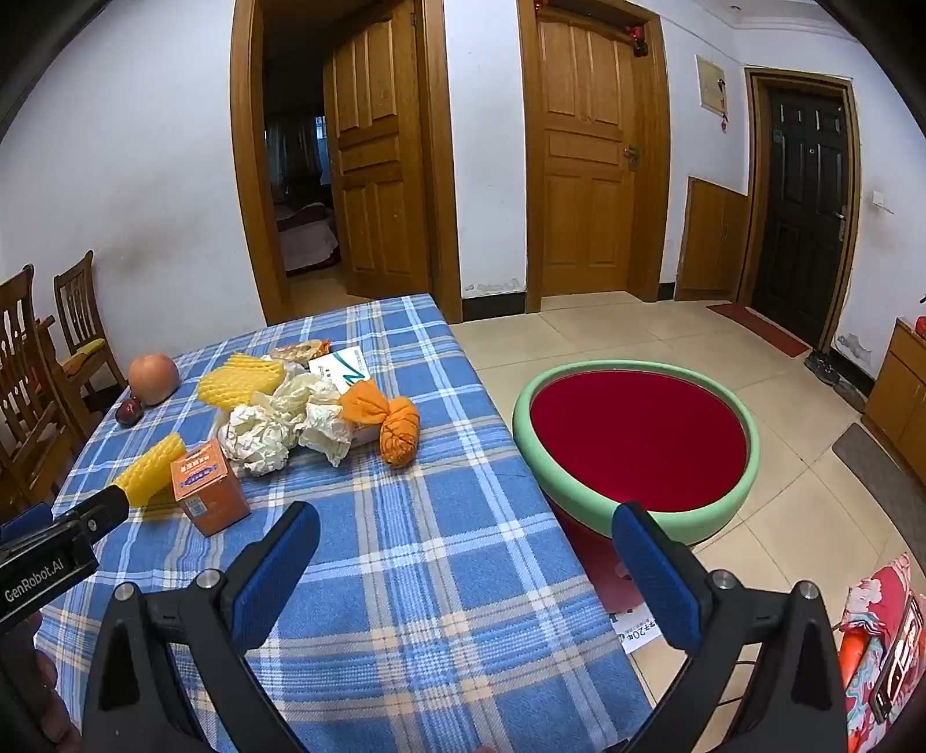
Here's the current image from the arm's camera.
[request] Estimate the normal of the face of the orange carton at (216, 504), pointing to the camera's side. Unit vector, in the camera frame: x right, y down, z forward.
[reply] (0.67, 0.37, -0.65)
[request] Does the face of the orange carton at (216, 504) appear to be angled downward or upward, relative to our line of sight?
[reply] downward
